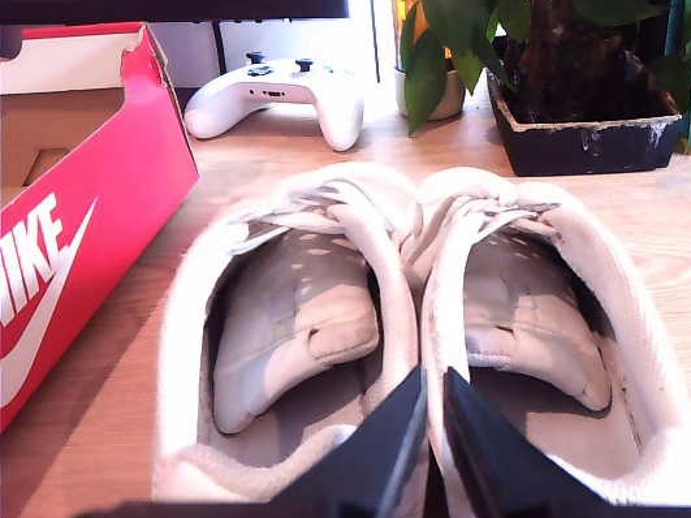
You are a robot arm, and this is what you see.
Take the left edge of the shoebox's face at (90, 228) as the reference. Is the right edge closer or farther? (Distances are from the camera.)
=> farther
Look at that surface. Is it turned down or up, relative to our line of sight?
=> down
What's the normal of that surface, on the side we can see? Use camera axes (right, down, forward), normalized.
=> x=0.99, y=0.09, z=-0.14
